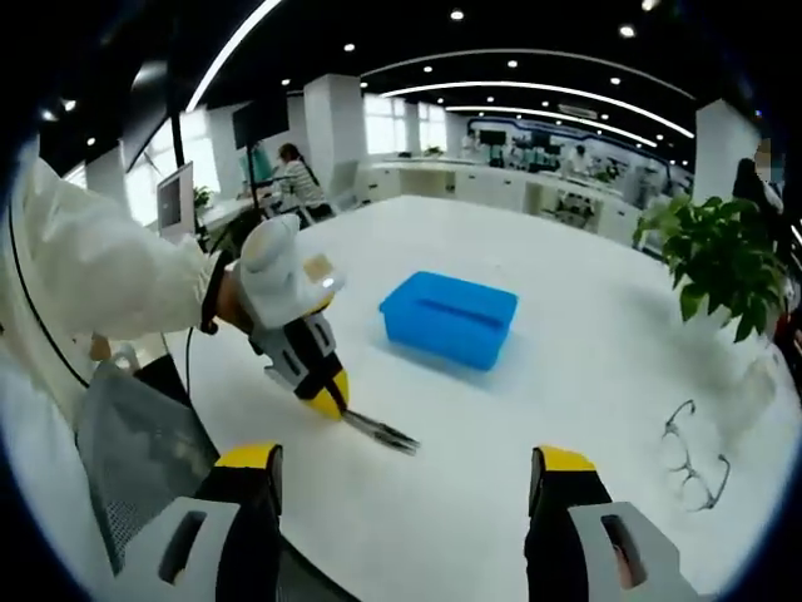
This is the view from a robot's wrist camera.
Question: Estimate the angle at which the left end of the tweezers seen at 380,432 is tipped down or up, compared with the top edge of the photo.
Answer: up by 26 deg

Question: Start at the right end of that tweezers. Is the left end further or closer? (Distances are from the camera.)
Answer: further

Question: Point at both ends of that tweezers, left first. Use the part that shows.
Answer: 343,413 and 417,449

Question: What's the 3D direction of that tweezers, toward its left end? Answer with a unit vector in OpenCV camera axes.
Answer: [-0.87, -0.23, 0.44]

